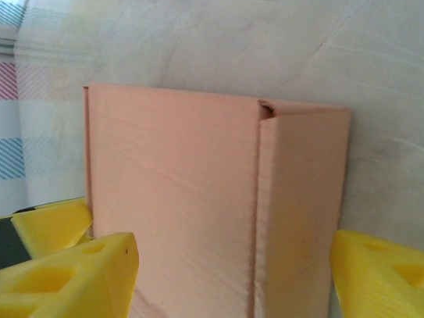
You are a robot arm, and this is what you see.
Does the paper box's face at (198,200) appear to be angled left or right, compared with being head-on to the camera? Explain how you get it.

Normal (right, down, forward): (-0.78, 0.12, -0.61)
Result: Left.

